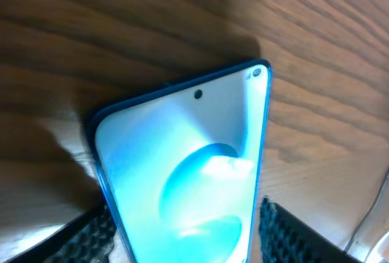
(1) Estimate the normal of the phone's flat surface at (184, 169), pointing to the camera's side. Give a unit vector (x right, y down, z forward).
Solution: x=0.49, y=0.41, z=-0.77
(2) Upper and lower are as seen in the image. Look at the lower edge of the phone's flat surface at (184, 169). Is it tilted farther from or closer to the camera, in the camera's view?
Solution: farther
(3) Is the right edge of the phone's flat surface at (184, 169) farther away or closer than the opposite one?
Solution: farther away
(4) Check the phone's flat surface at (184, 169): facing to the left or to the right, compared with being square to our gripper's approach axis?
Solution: right
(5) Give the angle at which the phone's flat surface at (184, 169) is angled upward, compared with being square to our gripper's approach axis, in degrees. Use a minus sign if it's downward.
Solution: -2
